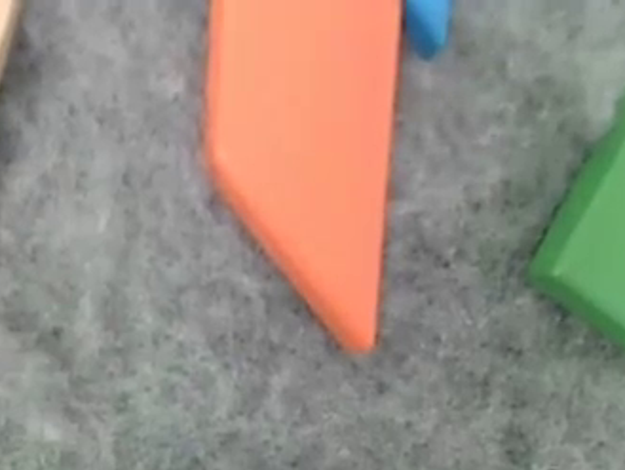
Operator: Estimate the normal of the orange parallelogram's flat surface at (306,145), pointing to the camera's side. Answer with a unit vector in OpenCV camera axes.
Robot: (0.34, -0.12, -0.93)
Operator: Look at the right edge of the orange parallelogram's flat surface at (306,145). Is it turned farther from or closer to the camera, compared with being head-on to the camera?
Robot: Farther
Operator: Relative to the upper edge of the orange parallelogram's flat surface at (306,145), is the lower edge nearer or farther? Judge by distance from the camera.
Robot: Nearer
